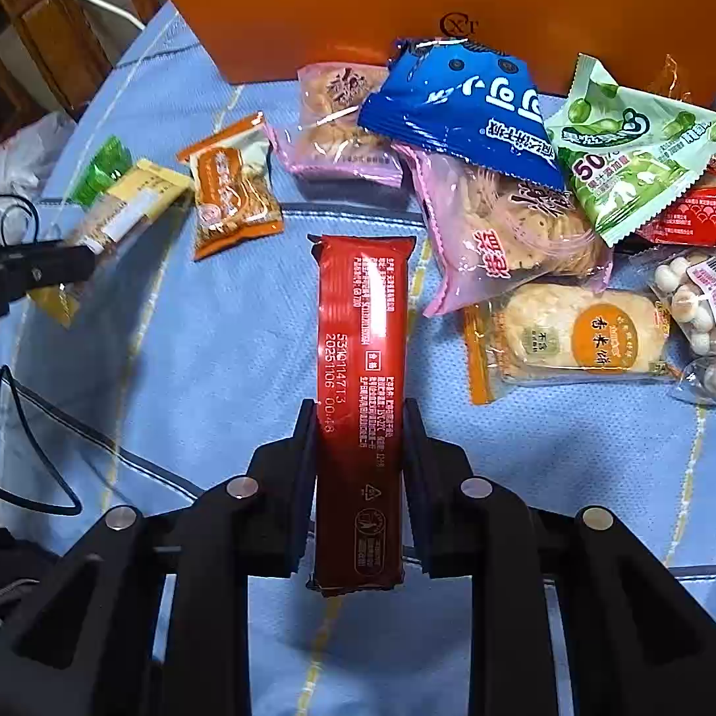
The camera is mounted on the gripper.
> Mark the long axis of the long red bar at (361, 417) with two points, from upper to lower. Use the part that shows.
(363, 235) and (360, 597)
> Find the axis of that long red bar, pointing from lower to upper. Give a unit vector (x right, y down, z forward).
x=0.01, y=-1.00, z=0.08
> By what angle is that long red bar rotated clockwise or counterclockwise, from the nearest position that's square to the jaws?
0 deg.
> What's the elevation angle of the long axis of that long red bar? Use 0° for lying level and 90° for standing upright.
2 deg.
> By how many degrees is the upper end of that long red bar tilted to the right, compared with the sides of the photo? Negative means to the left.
0
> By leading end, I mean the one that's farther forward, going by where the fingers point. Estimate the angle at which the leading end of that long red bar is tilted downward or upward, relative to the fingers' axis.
63 deg upward.
